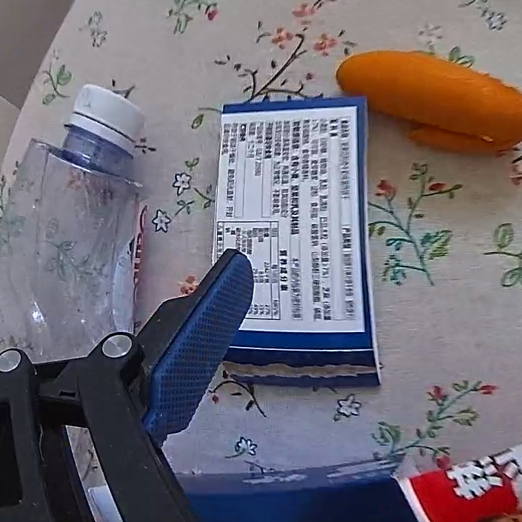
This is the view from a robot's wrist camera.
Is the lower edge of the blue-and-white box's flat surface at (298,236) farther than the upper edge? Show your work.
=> Normal (right, down, forward): (-0.31, -0.08, -0.95)
Result: no
